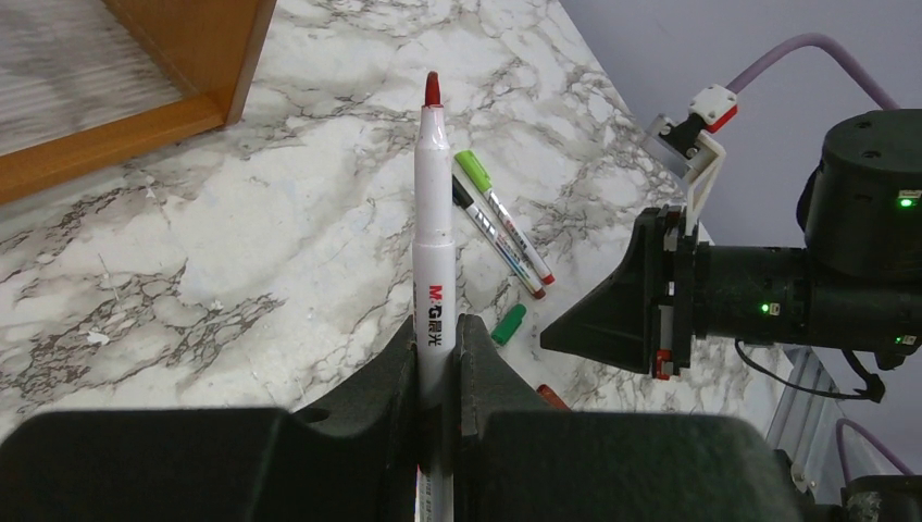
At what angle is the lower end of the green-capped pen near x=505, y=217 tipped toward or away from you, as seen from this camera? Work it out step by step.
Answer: Ends: lower x=550, y=283; upper x=460, y=151
Axis, upper to lower (right, down, forward): x=0.56, y=0.83, z=-0.02
Result: 2° toward me
